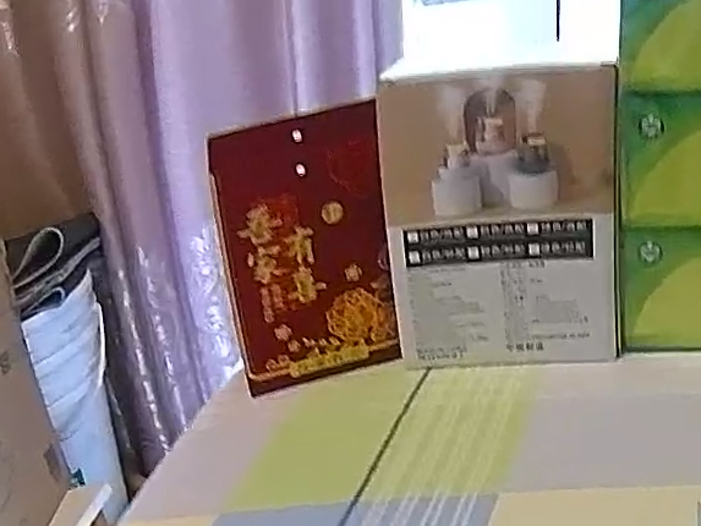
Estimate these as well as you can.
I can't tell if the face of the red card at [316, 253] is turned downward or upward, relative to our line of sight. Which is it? Down
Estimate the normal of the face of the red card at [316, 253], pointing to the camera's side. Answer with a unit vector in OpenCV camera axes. x=0.06, y=0.30, z=-0.95
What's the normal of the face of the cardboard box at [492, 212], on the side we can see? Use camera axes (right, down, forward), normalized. x=-0.31, y=0.31, z=-0.90
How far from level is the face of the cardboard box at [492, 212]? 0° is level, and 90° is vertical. 89 deg
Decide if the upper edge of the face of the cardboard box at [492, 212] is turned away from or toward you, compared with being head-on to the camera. Toward
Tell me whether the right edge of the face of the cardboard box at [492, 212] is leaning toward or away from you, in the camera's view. Toward
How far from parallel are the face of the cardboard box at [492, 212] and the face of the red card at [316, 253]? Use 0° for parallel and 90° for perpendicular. 21 deg
